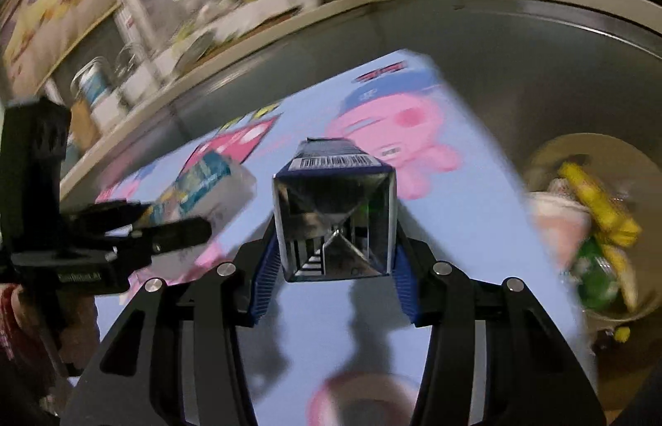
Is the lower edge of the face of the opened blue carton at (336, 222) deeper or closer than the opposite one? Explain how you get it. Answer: Normal (right, down, forward): x=0.02, y=0.29, z=-0.96
Result: Deeper.
